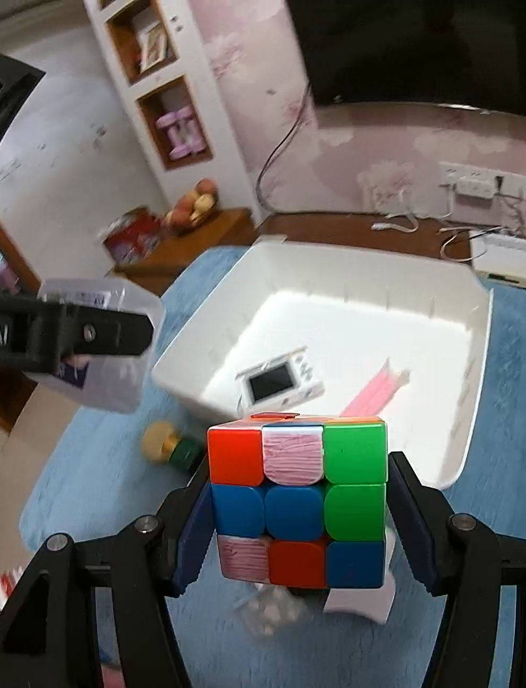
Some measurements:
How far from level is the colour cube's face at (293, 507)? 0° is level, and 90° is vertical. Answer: 33 degrees
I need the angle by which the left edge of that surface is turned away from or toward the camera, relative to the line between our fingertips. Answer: away by 10 degrees
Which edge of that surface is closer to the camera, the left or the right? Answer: right
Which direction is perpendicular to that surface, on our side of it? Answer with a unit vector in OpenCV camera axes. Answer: (-0.30, -0.11, -0.95)
